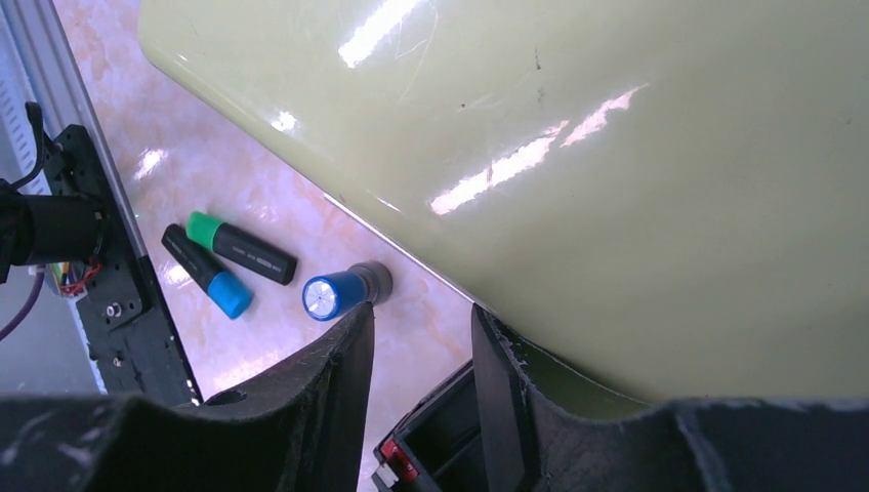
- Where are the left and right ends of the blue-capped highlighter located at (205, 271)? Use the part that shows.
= (162, 230) and (245, 310)
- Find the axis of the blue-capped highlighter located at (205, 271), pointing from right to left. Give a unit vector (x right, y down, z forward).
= (-0.77, -0.57, 0.29)
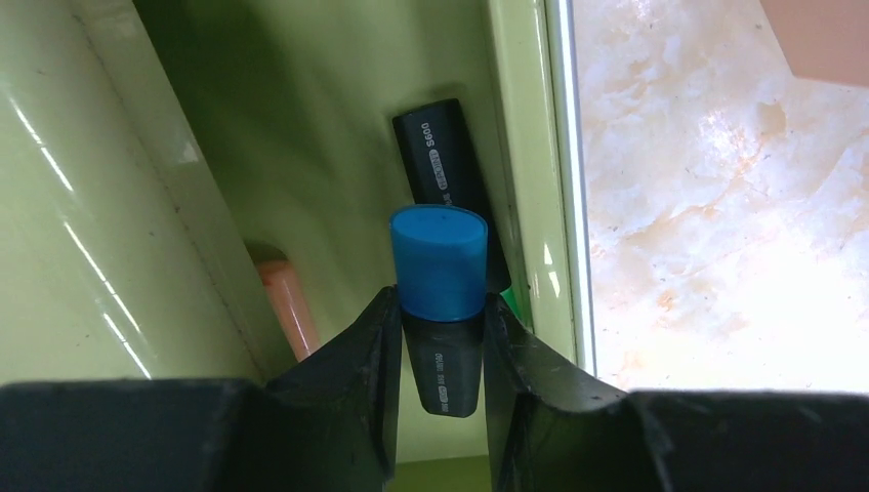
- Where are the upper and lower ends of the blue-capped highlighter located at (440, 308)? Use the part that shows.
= (435, 203) and (446, 418)
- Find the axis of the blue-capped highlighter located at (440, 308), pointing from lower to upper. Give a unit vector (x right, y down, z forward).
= (-0.05, -0.79, -0.61)
